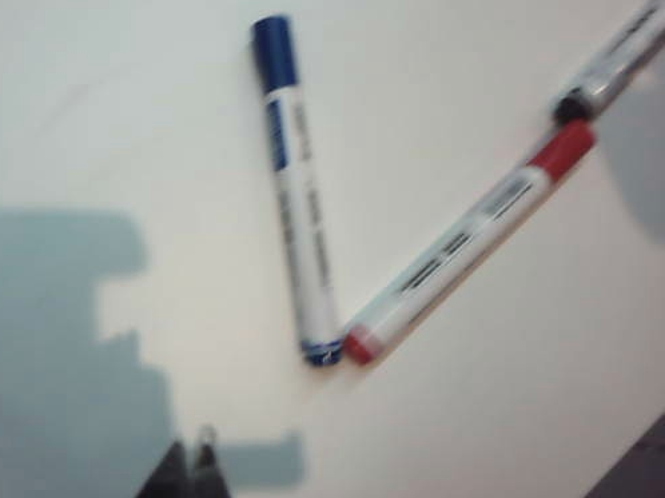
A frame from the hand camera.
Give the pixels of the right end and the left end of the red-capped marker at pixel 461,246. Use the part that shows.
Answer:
588,126 and 348,353
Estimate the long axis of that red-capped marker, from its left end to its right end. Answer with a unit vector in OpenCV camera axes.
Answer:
(0.71, -0.64, 0.28)
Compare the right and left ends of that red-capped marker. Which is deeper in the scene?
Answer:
The right end
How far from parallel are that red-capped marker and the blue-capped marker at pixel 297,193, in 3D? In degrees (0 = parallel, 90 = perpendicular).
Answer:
58 degrees
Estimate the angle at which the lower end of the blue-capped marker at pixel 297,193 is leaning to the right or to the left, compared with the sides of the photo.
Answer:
To the right by 9 degrees
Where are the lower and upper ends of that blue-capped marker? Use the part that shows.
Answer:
325,365 and 269,16
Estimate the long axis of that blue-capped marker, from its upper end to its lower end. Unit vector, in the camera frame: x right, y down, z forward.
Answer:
(0.16, 0.99, 0.01)
